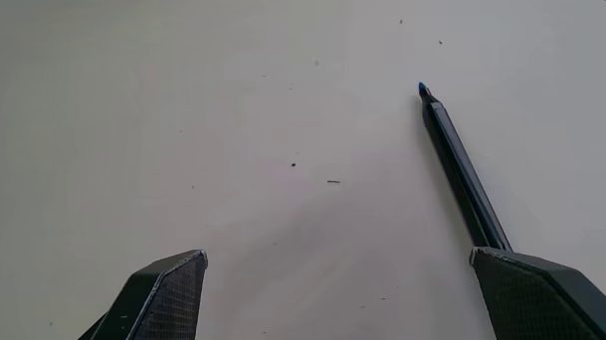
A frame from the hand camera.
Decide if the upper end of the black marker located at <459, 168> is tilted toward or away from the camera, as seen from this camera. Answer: Away
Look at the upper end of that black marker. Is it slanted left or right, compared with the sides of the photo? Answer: Left
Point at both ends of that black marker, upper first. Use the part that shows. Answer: <421, 82> and <496, 255>
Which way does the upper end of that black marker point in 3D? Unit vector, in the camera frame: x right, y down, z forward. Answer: [-0.16, -0.78, 0.60]
